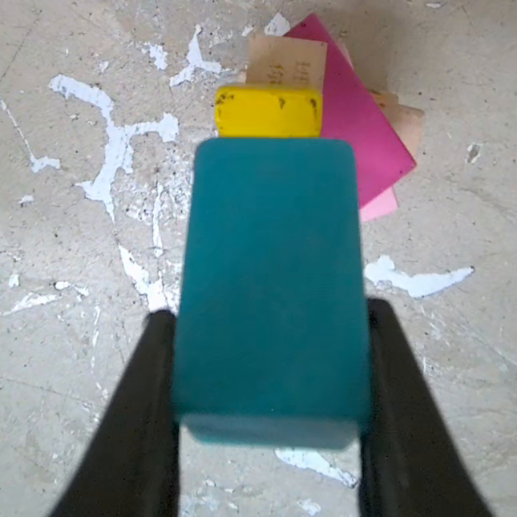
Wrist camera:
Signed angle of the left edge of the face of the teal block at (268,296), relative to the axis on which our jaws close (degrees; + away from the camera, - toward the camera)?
2

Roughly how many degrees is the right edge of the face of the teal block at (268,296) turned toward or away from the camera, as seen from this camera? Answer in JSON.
{"direction": "toward", "degrees": 1}

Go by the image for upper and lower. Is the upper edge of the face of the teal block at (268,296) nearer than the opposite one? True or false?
false

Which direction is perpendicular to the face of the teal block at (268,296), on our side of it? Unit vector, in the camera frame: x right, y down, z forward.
x=-0.03, y=-0.30, z=-0.95

